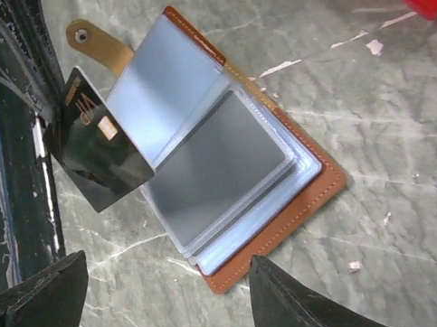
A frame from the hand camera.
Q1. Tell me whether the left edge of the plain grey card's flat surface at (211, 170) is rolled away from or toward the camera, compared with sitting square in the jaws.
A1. away

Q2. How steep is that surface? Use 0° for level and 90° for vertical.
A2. 0 degrees

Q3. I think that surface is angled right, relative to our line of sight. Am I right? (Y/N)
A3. N

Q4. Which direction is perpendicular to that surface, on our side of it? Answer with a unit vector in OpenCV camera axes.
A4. [-0.47, -0.07, -0.88]

